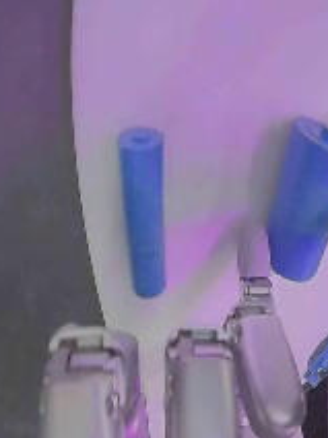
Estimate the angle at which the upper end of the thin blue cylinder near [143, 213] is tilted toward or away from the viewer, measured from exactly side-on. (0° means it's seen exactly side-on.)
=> 35° toward.
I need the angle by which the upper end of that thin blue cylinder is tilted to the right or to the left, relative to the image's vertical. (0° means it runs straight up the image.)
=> 4° left.
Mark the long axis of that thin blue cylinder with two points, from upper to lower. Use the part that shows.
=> [140, 128] and [151, 297]
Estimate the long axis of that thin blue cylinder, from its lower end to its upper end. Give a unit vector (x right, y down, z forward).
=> (-0.04, -0.83, -0.56)
